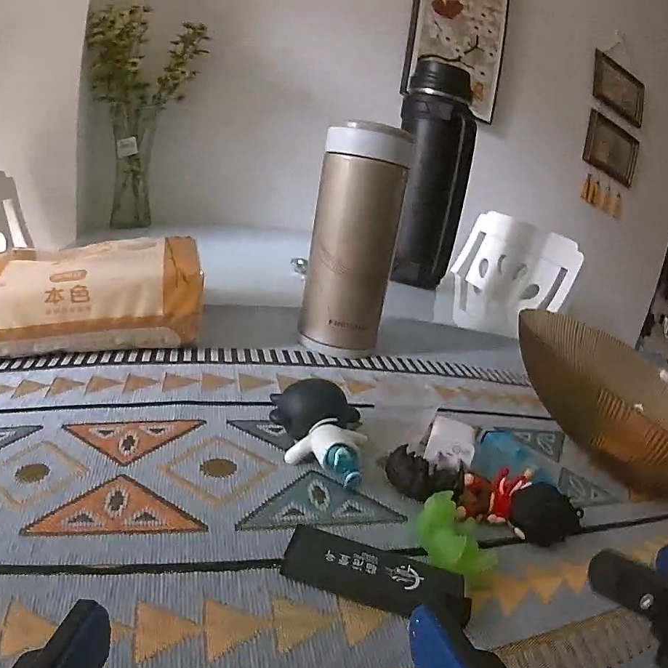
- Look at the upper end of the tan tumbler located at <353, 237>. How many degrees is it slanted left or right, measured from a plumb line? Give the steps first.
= Ends: upper <373, 122>; lower <330, 354>
Axis, lower to upper (right, down, forward): (0.19, -0.93, -0.32)
Up: (0.19, -0.92, -0.34)
Result: 0°
